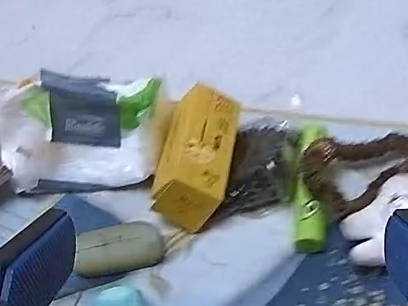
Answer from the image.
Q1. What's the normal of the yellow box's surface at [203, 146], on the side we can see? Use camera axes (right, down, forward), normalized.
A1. x=0.45, y=-0.45, z=-0.77

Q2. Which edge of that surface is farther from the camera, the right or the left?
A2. Right

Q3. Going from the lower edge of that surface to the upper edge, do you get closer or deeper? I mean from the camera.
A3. Deeper

